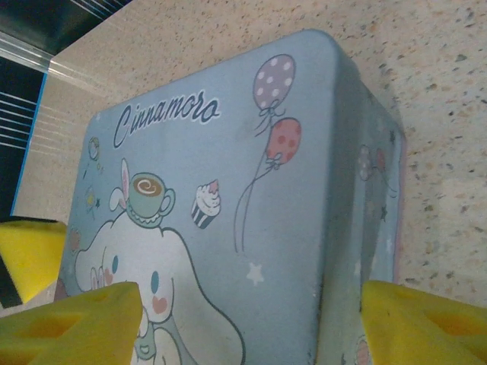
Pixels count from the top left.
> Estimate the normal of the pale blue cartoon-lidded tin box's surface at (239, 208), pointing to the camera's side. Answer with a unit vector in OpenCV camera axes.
(-0.64, -0.19, -0.74)
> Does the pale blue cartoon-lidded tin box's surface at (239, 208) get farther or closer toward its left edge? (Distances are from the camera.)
farther
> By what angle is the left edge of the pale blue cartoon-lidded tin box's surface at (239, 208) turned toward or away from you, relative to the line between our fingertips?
39° away
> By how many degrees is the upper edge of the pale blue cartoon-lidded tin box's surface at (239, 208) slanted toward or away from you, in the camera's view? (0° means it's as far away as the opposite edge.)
10° away
